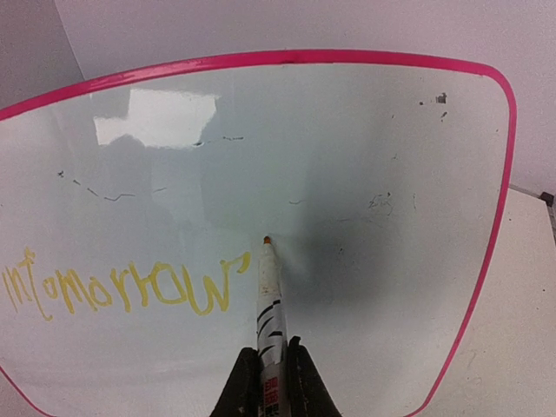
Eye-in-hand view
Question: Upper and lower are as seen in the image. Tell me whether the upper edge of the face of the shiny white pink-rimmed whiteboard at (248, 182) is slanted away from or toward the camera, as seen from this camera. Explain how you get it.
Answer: Normal (right, down, forward): (0.07, 0.38, -0.92)
Result: Toward.

